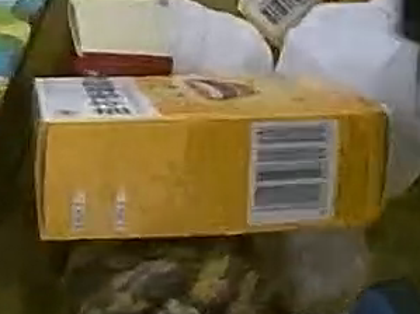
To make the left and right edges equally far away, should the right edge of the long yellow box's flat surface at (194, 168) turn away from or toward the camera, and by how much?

turn it toward the camera by 5 deg

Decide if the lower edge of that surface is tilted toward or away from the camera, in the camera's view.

away

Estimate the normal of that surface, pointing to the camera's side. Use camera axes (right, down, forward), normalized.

(0.11, 0.24, -0.96)

